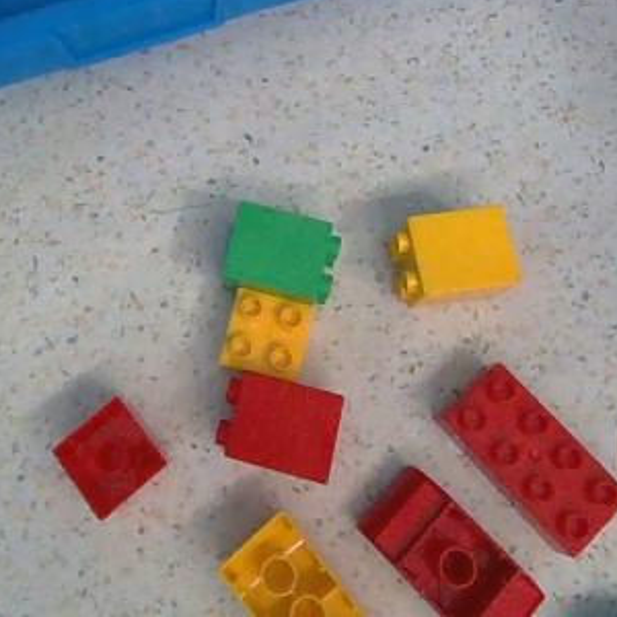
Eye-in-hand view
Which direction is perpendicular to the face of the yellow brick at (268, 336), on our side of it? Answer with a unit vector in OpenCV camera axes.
(0.08, -0.10, -0.99)
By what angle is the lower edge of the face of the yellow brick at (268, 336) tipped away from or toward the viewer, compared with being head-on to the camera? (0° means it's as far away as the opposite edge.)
4° toward
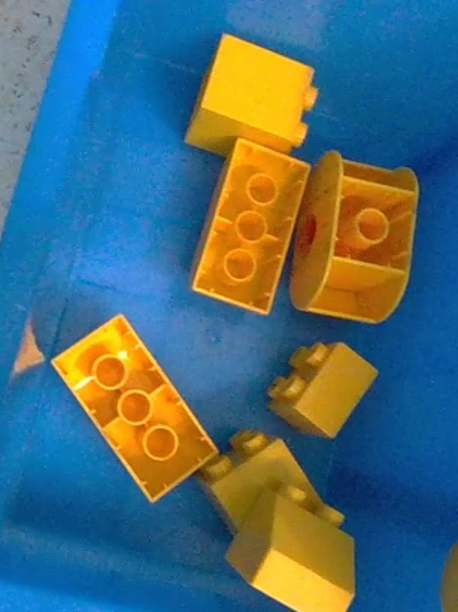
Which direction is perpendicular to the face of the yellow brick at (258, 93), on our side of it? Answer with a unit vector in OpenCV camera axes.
(0.25, -0.10, -0.96)
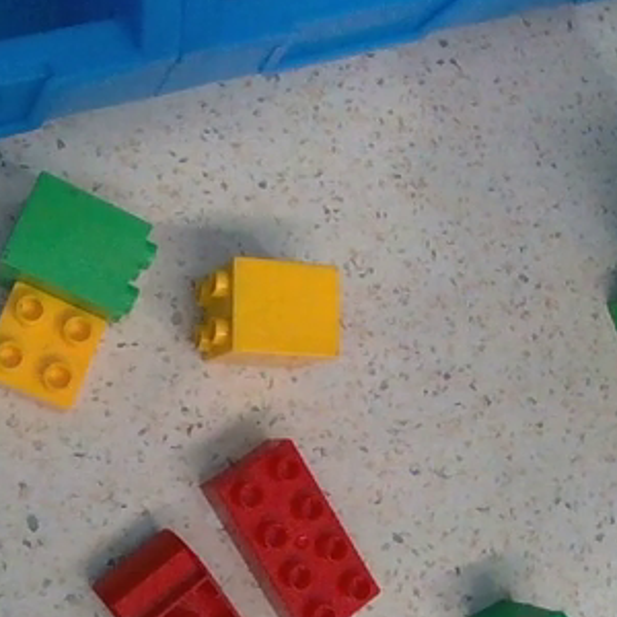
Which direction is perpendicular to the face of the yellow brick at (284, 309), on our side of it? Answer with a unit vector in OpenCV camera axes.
(0.41, -0.16, -0.90)
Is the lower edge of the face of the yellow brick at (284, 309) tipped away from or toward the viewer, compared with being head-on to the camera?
toward
